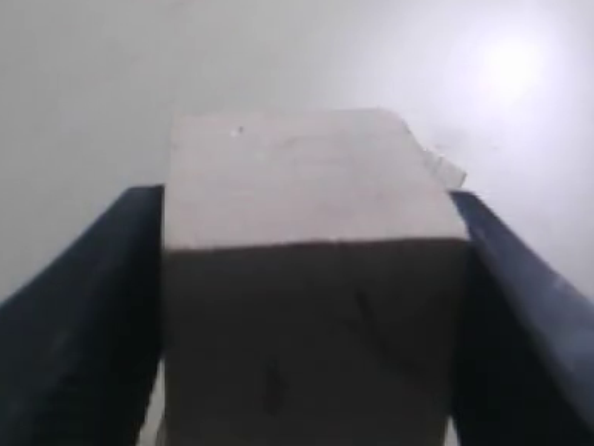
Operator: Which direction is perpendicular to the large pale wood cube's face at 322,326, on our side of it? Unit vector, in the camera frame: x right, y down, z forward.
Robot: x=0.11, y=0.55, z=-0.82
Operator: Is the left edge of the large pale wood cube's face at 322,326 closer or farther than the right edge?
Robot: closer
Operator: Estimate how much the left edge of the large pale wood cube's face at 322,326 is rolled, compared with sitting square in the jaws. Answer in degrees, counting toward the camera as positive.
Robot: 7
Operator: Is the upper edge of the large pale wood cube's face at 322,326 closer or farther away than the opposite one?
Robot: closer
